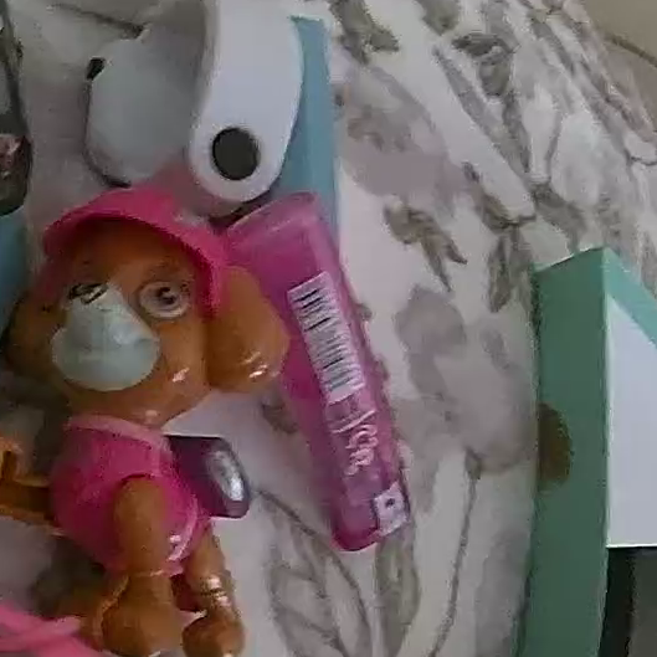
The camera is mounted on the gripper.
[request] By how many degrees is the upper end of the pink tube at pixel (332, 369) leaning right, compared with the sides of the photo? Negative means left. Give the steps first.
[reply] Ends: upper (273, 199); lower (376, 544)
Result: -16
